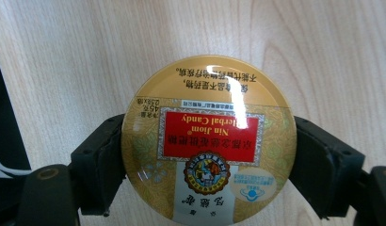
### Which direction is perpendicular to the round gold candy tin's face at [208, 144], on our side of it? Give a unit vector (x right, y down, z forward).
x=0.03, y=0.07, z=-1.00

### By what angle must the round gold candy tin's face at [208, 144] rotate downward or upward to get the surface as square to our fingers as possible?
Turn it down by 14°.

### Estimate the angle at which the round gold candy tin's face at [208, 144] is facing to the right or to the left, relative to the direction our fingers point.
Left by 1°.

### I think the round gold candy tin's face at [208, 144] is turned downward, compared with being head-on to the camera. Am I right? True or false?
True.

